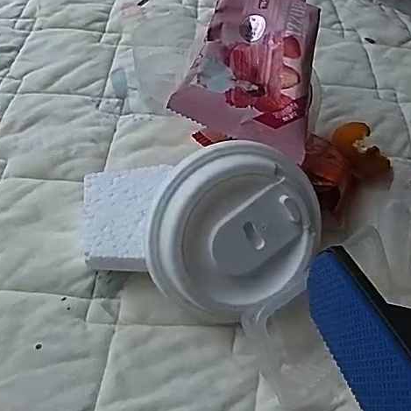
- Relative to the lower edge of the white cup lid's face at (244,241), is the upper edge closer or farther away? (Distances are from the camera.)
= Closer
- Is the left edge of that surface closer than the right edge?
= Yes
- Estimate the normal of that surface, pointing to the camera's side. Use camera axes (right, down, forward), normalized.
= [0.26, 0.16, -0.95]
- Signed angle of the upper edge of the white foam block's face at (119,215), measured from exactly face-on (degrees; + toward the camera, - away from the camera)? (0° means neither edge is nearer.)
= -36
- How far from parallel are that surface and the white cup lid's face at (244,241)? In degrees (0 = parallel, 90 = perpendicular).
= 47 degrees
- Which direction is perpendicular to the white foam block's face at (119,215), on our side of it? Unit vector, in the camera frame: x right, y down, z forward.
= [0.10, -0.60, -0.79]
